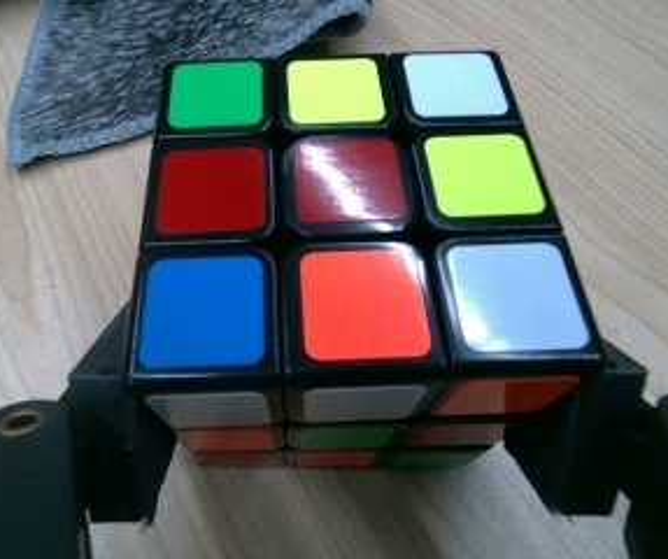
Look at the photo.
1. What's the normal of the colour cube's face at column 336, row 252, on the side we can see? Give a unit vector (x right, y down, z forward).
(0.05, -0.46, -0.89)
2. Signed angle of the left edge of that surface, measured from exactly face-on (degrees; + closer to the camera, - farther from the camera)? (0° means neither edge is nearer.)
3
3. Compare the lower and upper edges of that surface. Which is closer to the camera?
lower
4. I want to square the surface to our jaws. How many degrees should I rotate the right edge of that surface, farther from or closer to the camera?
turn it farther from the camera by 2 degrees
